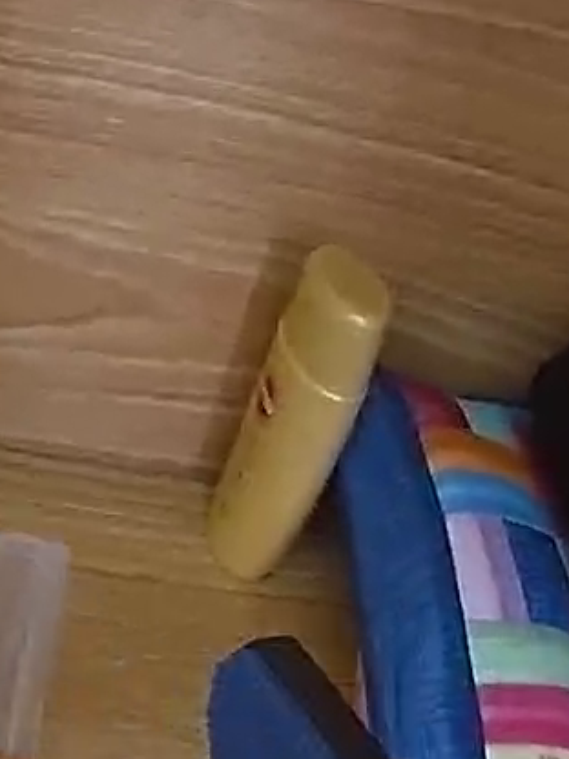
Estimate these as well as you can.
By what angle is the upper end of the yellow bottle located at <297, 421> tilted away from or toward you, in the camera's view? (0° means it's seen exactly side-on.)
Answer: toward by 35°
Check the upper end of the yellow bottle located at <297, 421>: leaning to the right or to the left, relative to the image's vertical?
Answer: right
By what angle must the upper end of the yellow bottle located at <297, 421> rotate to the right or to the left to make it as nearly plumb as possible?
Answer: turn it left by 1°
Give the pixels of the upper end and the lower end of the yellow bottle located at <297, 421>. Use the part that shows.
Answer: <366, 258> and <221, 581>
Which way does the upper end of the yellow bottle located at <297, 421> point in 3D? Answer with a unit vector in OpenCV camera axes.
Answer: [0.34, -0.78, -0.53]
